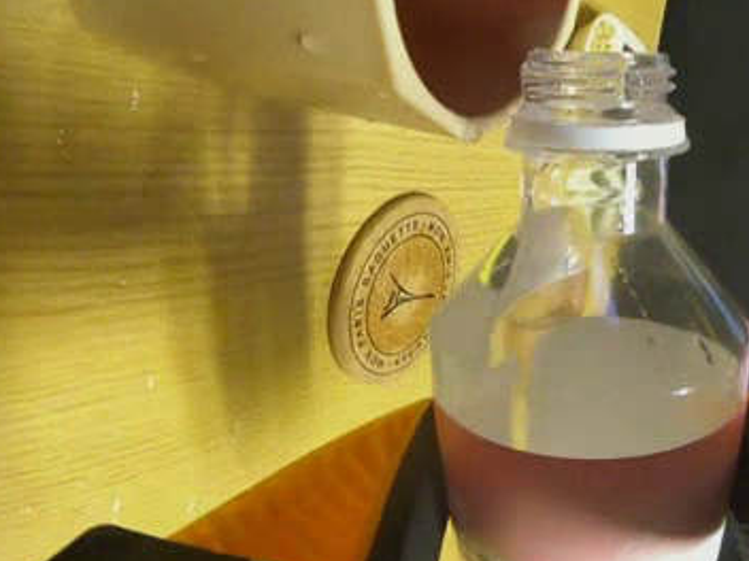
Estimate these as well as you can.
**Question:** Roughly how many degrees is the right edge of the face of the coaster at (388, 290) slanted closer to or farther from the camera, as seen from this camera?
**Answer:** 53° farther from the camera

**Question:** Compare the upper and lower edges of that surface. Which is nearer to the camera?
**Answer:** the upper edge

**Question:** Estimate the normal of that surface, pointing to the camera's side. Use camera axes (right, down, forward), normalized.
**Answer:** [0.77, 0.20, -0.60]

